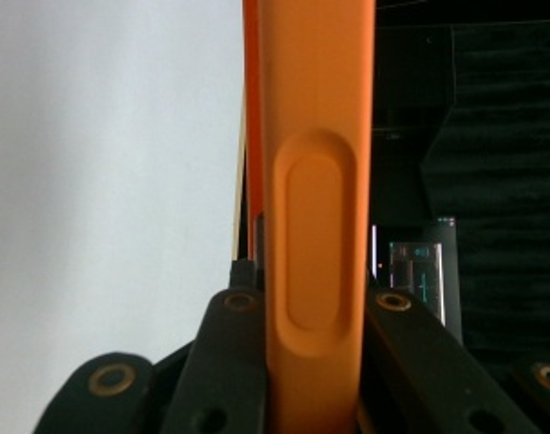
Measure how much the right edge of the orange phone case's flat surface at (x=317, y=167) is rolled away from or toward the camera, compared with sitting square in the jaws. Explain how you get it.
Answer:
Normal (right, down, forward): x=0.03, y=0.31, z=-0.95
Line between the fingertips: x=1.00, y=0.01, z=0.04
Result: toward the camera by 1°
